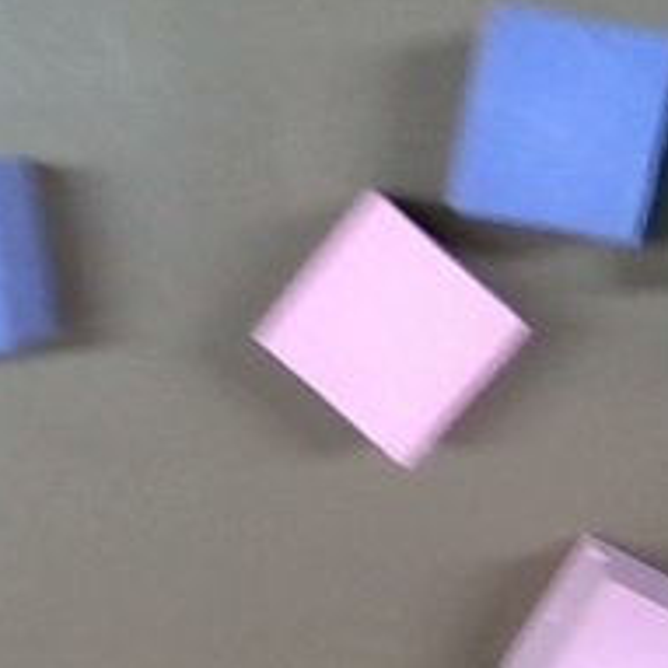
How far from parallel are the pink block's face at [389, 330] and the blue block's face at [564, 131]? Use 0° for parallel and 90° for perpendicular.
2°.
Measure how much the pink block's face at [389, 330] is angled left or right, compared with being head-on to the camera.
0°.
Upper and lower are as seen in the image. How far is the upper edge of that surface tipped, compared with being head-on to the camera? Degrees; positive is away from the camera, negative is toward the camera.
-6
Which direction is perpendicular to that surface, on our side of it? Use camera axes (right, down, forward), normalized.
[-0.04, 0.11, -0.99]
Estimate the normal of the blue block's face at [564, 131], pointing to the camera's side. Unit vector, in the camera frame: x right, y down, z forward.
[-0.02, 0.08, -1.00]
